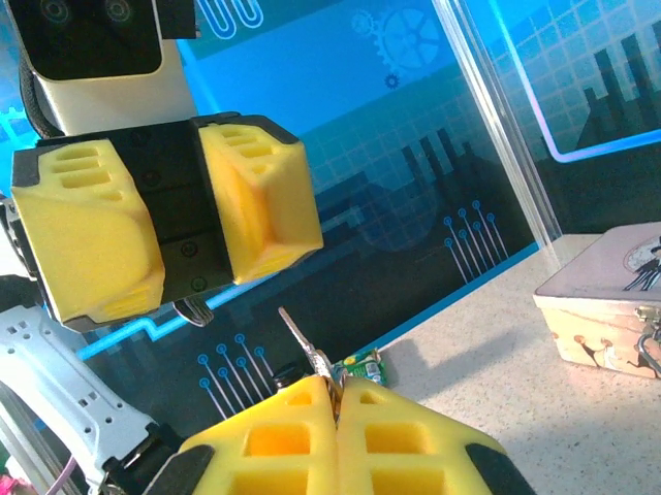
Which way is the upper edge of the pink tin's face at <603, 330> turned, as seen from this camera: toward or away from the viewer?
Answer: Toward
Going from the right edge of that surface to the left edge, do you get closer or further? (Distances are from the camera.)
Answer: Further
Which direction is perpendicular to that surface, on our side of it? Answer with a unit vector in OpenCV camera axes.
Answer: [-0.81, 0.46, -0.37]
